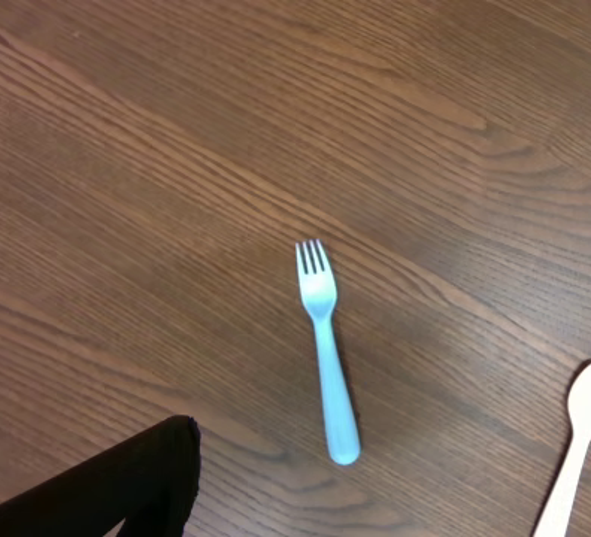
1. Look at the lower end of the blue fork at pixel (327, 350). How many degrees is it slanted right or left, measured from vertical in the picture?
9° right
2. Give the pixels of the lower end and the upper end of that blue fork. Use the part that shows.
(345, 465) and (310, 240)
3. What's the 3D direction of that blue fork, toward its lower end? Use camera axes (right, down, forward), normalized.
x=0.14, y=0.98, z=-0.13
